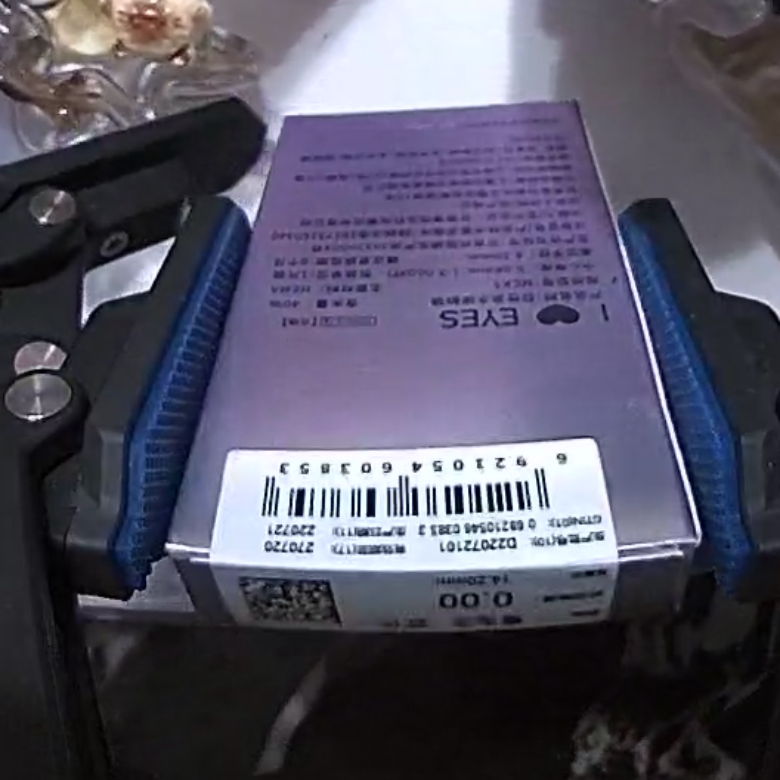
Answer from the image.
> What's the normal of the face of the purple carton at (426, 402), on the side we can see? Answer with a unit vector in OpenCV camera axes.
[-0.07, -0.71, -0.70]
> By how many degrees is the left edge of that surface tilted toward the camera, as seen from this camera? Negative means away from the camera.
-4
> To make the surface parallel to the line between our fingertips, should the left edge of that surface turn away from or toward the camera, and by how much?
Turn it toward the camera by 3 degrees.
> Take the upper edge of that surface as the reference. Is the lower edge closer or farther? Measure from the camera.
Closer.
